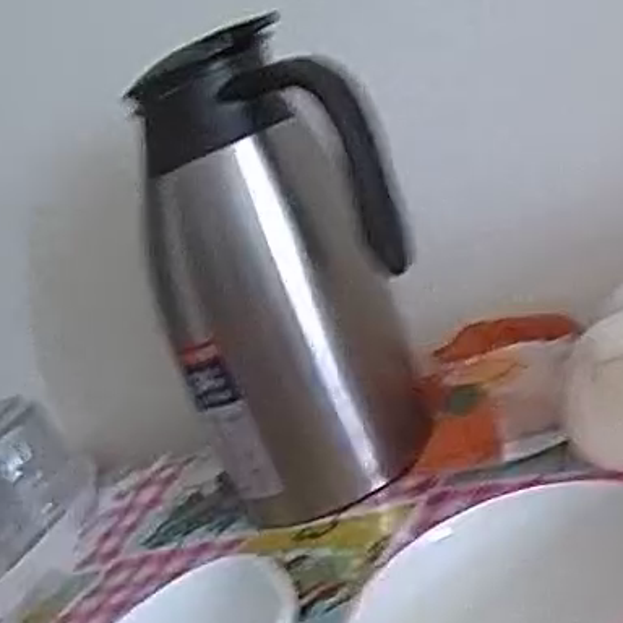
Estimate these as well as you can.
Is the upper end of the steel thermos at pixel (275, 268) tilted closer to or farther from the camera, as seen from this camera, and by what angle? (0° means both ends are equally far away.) 5 degrees closer to the camera
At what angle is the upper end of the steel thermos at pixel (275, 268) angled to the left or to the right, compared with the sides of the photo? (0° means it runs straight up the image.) 13 degrees to the left
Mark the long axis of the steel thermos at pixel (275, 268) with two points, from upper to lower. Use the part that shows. (227, 26) and (342, 511)
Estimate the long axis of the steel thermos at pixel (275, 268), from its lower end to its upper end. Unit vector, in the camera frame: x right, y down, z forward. (-0.28, -0.95, -0.13)
